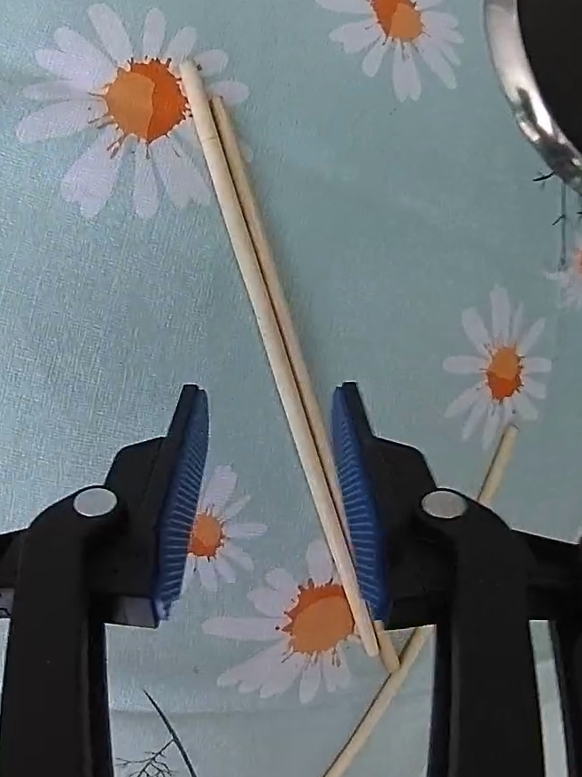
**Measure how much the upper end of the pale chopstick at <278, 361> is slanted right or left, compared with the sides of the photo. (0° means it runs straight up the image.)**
Left by 17 degrees

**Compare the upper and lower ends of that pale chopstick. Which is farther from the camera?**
Lower

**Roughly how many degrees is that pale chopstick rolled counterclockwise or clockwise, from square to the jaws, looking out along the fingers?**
Counterclockwise by 18 degrees

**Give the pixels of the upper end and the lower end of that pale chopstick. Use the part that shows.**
<187, 61> and <373, 656>

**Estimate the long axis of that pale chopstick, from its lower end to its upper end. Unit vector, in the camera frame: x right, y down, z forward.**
x=-0.29, y=-0.92, z=-0.26

